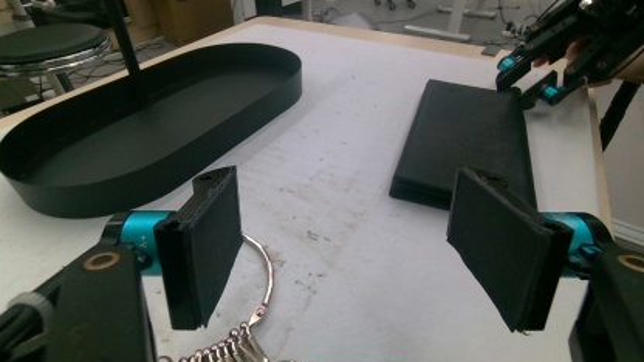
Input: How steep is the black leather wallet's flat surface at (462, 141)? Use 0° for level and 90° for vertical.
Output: 2°
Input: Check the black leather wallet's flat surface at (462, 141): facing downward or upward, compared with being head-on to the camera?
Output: Up
